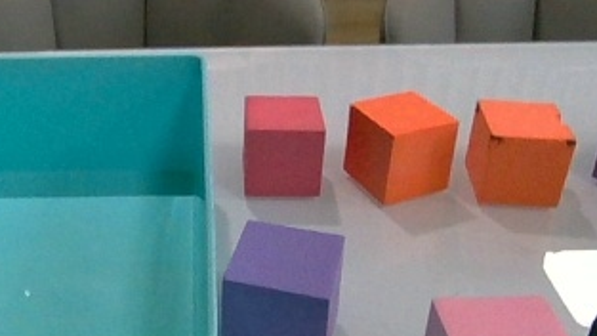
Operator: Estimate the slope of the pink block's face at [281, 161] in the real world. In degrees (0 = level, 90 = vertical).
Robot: 88 degrees
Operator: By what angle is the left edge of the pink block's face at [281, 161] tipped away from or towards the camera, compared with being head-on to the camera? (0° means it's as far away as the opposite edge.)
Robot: 3 degrees towards
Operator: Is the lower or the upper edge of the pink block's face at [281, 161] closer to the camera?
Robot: Upper
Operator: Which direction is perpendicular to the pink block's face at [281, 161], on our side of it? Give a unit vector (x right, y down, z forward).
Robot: [0.07, 0.54, -0.84]
